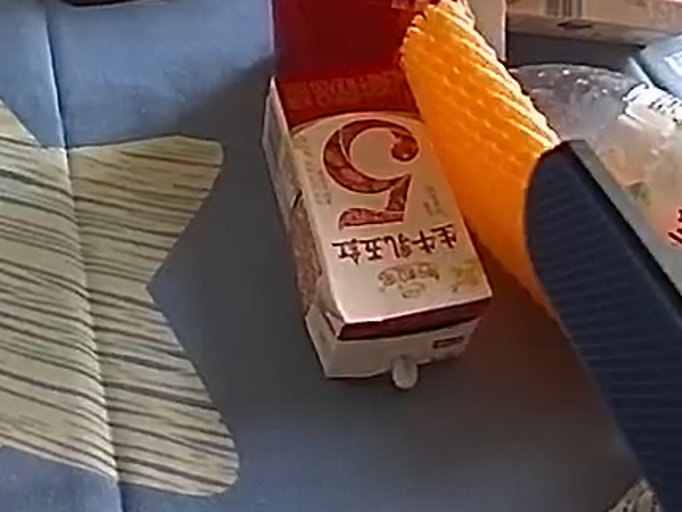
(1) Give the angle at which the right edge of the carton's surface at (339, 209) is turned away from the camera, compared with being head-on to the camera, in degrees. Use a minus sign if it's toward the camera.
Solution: 12
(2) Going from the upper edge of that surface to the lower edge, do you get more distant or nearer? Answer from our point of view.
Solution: Nearer.
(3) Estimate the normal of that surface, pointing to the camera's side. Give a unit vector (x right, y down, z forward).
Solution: [0.16, -0.58, -0.80]
